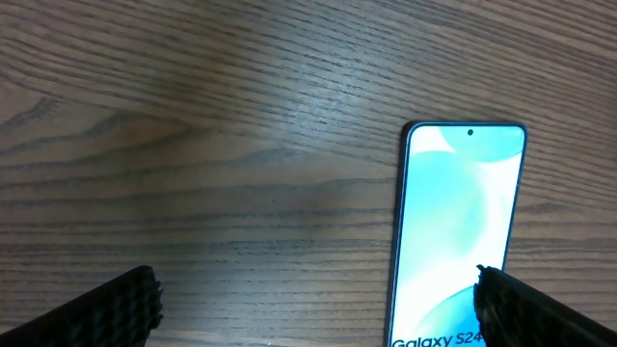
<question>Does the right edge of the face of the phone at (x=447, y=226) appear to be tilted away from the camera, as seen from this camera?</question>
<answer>Yes.</answer>
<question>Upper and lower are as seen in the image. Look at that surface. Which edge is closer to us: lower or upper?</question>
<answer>Upper.</answer>
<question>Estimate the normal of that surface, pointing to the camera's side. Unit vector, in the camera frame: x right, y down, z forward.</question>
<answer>x=0.13, y=0.24, z=-0.96</answer>
